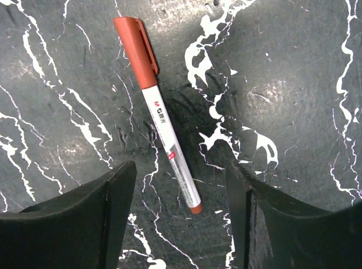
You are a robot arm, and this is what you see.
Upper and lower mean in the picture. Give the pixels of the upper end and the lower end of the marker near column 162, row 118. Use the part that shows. column 124, row 15 and column 197, row 213
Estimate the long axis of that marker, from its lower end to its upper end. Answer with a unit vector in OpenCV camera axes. [-0.31, -0.90, -0.31]
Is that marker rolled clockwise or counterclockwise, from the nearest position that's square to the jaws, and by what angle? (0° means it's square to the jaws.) 19° CCW
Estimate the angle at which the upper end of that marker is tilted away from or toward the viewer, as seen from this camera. 16° toward
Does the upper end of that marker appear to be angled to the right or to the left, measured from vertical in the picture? Left
